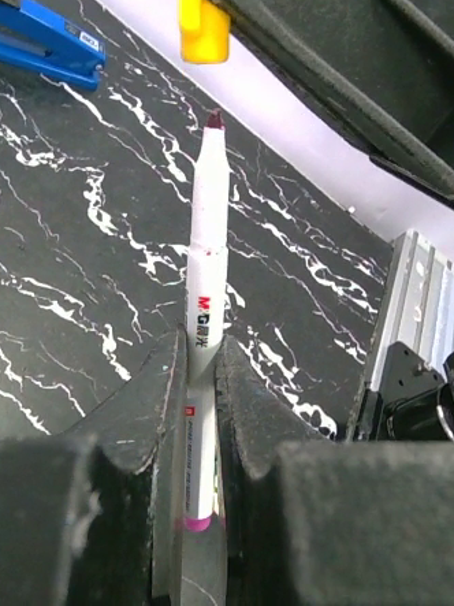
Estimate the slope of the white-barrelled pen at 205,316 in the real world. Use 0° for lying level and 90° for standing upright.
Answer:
49°
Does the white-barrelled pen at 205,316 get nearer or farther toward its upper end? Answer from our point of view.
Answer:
nearer
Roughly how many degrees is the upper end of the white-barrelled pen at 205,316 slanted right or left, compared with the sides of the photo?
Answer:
3° right
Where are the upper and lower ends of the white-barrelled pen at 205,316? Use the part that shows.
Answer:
214,111 and 195,531
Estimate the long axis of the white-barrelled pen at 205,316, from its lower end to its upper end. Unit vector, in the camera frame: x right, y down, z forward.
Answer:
[0.06, -0.91, -0.42]
